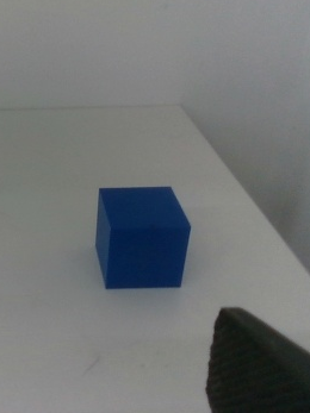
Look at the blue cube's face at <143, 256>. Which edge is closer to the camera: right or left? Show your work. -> Normal (right, down, forward): (0.21, 0.53, -0.82)
Result: Left
